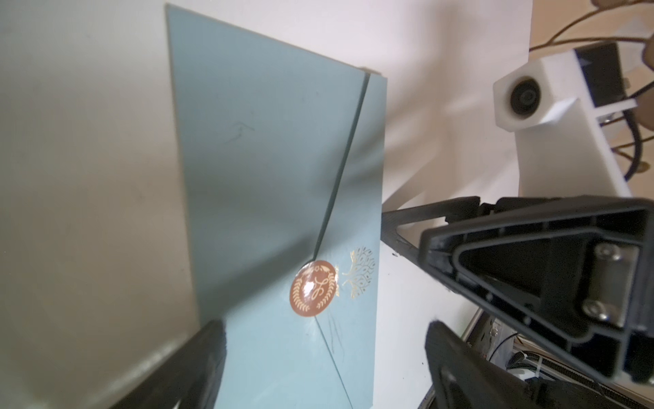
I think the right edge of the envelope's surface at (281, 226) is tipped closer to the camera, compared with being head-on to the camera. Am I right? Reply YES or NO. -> NO
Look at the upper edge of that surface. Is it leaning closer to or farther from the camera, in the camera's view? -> closer to the camera
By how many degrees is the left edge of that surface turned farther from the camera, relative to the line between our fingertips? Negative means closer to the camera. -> -38
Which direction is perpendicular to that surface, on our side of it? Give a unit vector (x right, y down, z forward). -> [0.62, 0.16, -0.77]
